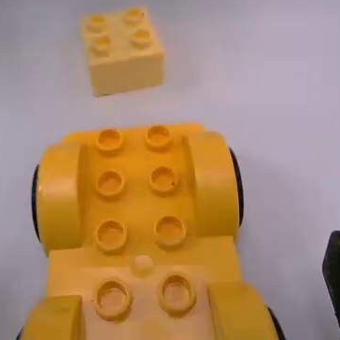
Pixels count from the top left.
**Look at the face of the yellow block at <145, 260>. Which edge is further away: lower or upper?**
The upper edge

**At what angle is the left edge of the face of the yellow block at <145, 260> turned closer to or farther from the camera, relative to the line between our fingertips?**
0 degrees

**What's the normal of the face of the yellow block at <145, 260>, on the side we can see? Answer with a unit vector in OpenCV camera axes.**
[0.03, -0.56, -0.83]

